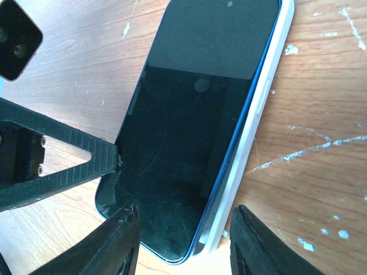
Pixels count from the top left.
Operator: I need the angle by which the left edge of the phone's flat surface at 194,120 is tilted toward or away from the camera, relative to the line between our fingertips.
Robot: Away by 32 deg
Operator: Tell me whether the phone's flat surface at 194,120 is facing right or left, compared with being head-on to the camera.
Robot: Left
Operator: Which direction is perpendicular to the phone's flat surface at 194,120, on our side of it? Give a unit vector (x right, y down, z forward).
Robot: [-0.55, -0.14, -0.83]
